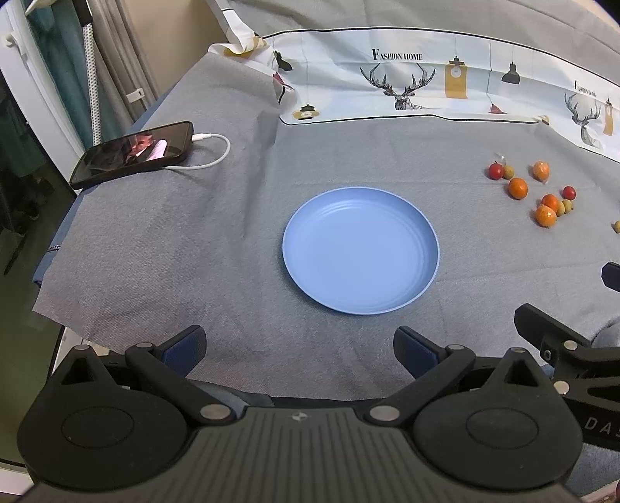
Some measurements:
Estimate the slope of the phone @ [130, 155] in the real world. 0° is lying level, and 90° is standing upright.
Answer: 8°
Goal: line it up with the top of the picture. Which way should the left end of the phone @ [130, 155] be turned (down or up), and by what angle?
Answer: turn it 17° up
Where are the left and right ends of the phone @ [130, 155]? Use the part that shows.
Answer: [67, 176] and [195, 138]
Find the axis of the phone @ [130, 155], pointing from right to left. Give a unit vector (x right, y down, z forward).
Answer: x=-0.97, y=0.18, z=-0.18
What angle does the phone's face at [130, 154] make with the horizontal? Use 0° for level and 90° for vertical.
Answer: 8°
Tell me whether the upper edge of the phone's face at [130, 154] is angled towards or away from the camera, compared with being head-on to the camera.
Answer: away from the camera
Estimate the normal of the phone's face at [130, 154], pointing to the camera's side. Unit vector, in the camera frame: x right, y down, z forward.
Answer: x=0.05, y=-0.55, z=-0.84
